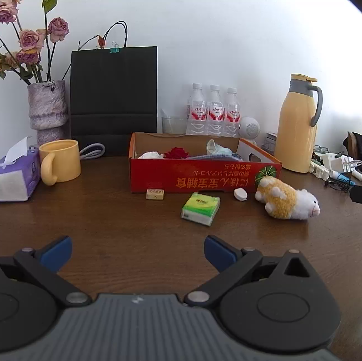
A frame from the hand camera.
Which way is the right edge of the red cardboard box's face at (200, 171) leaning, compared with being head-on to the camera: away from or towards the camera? away from the camera
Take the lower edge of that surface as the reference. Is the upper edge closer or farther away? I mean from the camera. closer
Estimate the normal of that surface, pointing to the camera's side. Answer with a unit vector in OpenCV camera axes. [0.18, 0.46, -0.87]
